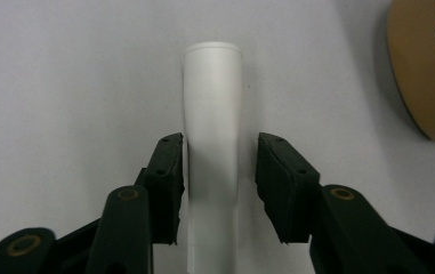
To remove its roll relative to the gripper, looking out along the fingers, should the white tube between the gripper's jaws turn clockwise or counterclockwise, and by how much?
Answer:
0 degrees.
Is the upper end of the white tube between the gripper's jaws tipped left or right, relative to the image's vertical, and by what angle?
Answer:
0 degrees.
